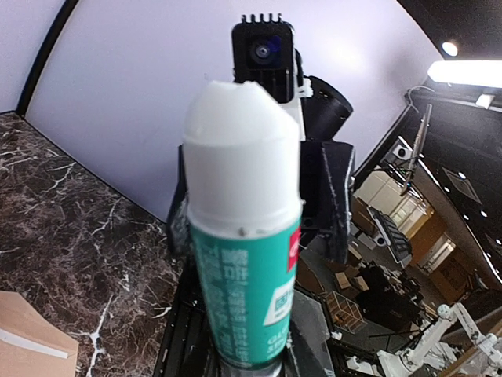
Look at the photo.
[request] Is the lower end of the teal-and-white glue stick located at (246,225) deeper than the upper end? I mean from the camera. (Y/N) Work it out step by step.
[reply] Ends: lower (248,369); upper (243,81)
Axis, upper to lower (right, down, forward): (0.01, 0.95, 0.32)
Result: Y
